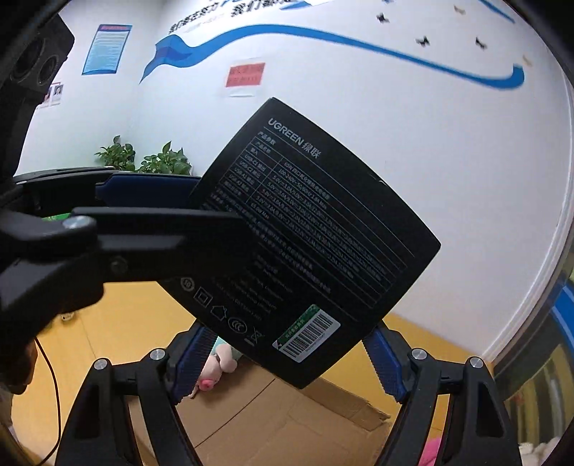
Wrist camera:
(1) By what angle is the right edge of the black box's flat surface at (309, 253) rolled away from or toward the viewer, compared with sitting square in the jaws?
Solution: 2 degrees toward the viewer.
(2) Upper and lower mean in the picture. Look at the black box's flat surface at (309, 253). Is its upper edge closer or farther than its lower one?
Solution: Closer.
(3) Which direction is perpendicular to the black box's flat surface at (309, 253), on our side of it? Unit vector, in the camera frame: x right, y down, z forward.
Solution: [-0.04, 0.14, -0.99]
